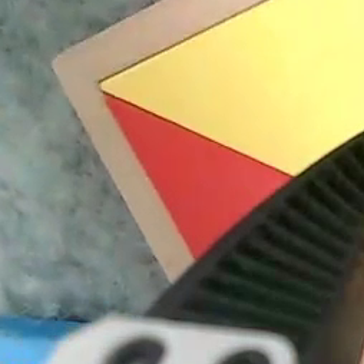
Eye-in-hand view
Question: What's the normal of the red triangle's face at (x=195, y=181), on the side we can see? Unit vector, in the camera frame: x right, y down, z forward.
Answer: [-0.56, 0.40, -0.73]

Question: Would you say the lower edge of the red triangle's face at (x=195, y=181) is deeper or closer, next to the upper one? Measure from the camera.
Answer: deeper

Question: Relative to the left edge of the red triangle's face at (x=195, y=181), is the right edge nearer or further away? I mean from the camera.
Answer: nearer

